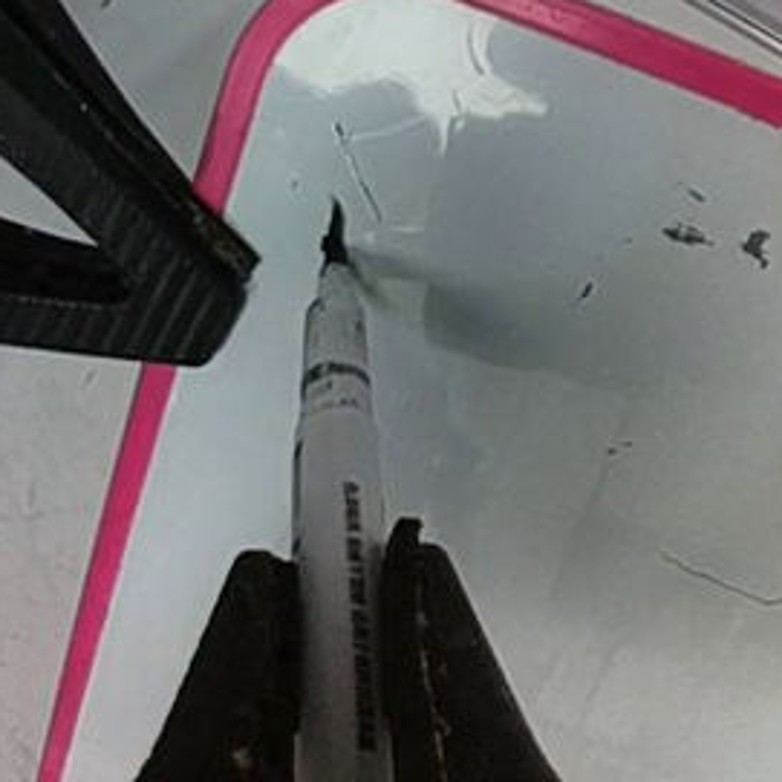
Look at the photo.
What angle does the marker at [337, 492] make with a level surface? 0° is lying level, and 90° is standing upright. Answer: 24 degrees.
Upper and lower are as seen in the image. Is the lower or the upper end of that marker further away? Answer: The upper end.
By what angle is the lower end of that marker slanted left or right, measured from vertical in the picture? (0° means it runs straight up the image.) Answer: Right by 1 degree.
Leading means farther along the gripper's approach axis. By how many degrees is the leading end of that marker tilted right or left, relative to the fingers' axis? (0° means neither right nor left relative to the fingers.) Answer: Left by 1 degree.
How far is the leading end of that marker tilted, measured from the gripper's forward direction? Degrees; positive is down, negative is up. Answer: 0
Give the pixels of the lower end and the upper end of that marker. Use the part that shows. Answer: [344, 781] and [331, 203]
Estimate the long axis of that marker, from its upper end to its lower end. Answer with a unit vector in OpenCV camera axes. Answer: (0.06, 0.69, -0.72)
